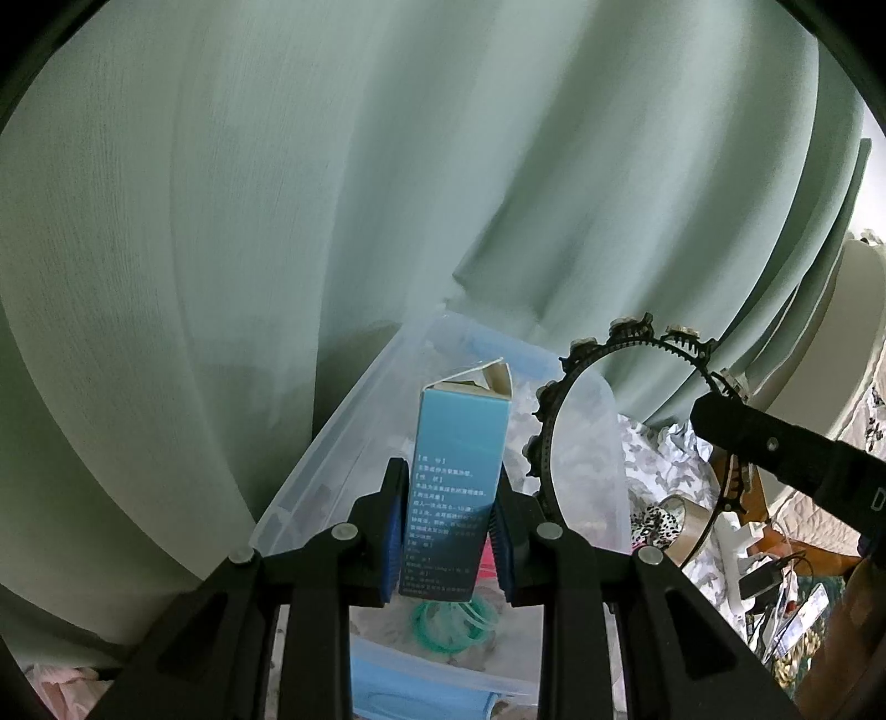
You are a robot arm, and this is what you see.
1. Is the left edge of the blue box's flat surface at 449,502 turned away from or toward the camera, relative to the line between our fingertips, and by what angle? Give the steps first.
Normal (right, down, forward): (-0.01, -0.02, -1.00)
Line between the fingertips: (1.00, 0.01, 0.02)
Result: 2° away from the camera
